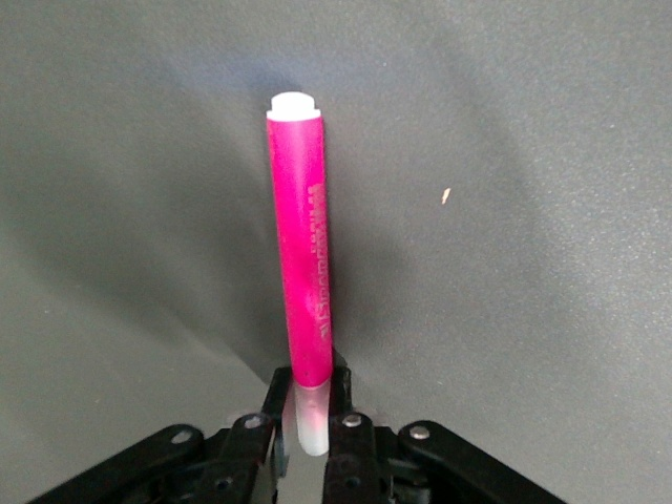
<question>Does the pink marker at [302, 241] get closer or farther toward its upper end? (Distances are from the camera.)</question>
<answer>Closer.</answer>
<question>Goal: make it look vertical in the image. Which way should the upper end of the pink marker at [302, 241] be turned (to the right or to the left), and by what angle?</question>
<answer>Turn it right by 4°.</answer>
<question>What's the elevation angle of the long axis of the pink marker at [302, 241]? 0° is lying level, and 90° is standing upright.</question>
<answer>1°.</answer>
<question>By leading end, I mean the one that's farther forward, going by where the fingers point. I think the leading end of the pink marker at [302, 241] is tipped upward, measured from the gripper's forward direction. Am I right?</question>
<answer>No.</answer>
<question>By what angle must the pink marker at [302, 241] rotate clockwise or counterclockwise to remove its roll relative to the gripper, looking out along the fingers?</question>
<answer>Turn it CW by 1°.</answer>
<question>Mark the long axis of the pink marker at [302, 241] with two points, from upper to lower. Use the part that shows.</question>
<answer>[291, 92] and [314, 386]</answer>
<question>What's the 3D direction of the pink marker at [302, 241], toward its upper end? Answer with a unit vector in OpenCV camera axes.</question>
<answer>[-0.04, -0.91, -0.42]</answer>
